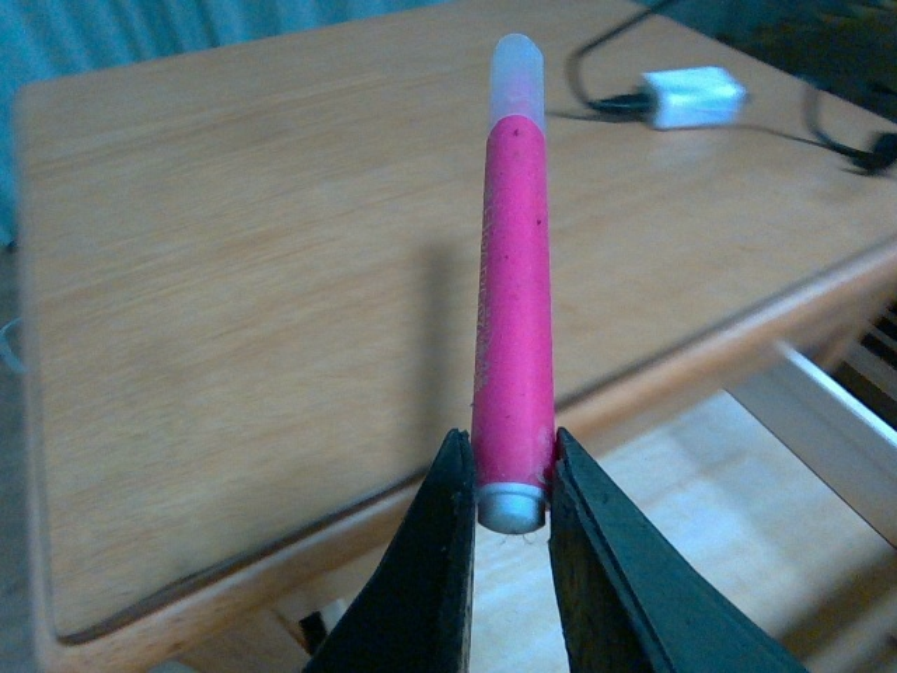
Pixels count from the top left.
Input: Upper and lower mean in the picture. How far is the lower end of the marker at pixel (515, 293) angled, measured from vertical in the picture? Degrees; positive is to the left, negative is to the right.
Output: 0
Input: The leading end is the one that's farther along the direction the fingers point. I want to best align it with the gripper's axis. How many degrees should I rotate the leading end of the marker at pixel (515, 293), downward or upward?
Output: turn it down by 28°
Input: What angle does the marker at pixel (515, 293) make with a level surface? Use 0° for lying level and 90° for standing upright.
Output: 10°
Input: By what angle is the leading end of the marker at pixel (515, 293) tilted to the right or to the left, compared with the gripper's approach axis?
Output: right by 3°
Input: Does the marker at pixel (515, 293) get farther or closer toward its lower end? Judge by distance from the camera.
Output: closer
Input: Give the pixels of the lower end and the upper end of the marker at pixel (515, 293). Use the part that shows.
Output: (515, 534) and (513, 34)
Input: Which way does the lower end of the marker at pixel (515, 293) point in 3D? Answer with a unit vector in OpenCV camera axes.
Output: (-0.06, 0.84, -0.54)
